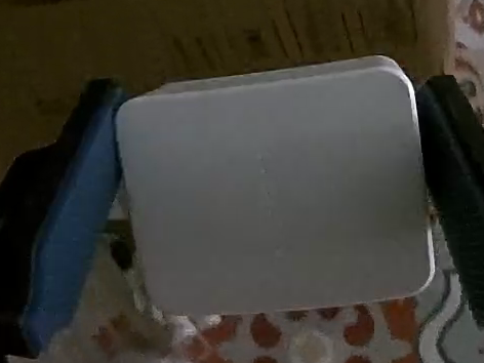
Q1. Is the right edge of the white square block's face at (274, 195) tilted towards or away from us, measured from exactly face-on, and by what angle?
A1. Towards by 5°

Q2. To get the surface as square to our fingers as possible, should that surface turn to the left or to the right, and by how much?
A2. Turn it right by 6°

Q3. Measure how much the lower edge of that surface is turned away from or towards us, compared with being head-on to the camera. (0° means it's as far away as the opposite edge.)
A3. Away by 12°

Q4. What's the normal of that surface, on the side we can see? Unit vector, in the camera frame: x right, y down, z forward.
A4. [-0.14, 0.18, -0.97]

